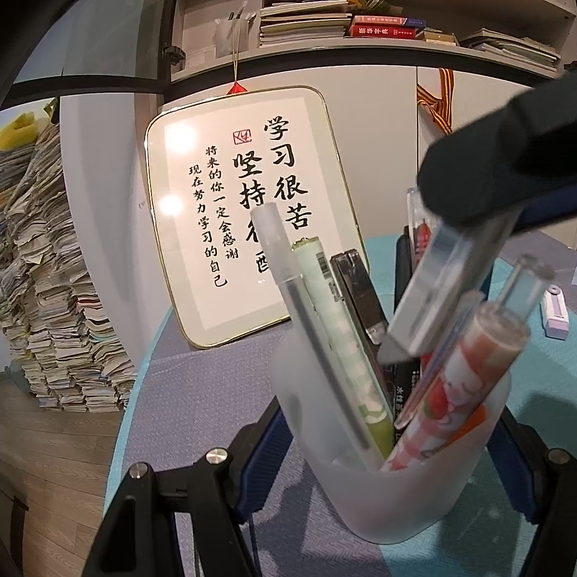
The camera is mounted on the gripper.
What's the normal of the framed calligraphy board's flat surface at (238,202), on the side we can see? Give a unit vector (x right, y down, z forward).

[0.17, -0.01, -0.99]

